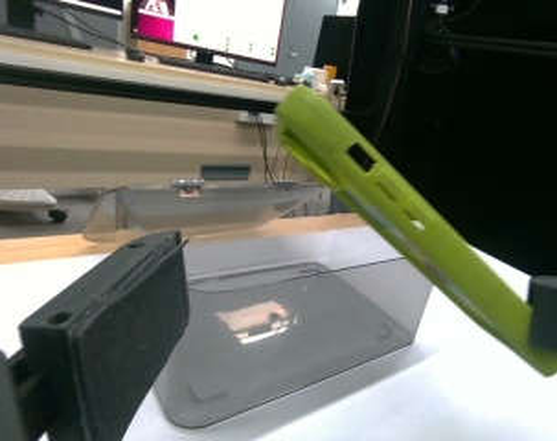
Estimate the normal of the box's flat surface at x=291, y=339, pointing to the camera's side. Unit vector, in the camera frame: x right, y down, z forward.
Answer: [0.50, 0.40, -0.77]
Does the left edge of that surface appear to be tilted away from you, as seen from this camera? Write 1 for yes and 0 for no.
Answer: 0
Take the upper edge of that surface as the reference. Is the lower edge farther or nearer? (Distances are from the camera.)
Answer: farther
